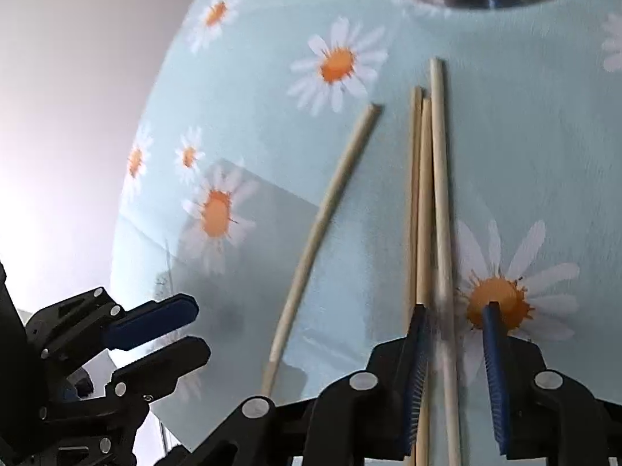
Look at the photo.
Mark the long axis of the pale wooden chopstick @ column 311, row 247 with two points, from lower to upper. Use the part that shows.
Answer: column 264, row 395 and column 375, row 103
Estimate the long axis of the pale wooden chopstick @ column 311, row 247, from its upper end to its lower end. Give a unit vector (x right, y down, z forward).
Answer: [-0.36, 0.91, 0.21]
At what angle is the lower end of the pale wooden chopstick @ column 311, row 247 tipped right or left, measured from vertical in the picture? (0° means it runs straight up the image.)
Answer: Left by 21°.
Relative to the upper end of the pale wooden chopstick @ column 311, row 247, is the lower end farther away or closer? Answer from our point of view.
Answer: Farther away.
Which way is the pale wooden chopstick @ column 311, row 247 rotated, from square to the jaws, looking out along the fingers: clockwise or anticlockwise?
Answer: Clockwise.
